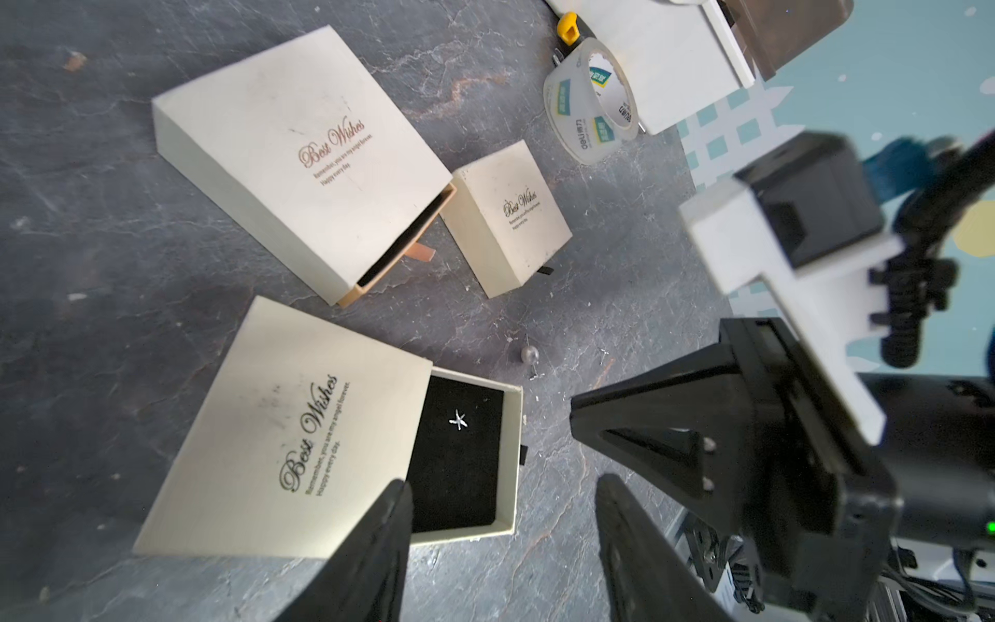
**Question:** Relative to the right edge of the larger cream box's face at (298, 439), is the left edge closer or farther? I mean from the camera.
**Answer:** Closer.

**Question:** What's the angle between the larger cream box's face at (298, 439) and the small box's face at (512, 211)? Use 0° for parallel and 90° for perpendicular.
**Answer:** 1°.

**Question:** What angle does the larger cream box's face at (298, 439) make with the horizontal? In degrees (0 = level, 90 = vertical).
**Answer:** 1°.

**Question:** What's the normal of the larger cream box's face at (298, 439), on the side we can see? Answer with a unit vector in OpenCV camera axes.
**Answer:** x=0.64, y=-0.21, z=-0.74

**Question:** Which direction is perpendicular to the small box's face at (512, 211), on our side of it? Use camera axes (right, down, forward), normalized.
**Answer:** x=0.64, y=-0.20, z=-0.74

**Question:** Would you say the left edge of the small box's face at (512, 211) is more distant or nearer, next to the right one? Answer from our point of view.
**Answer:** Nearer.

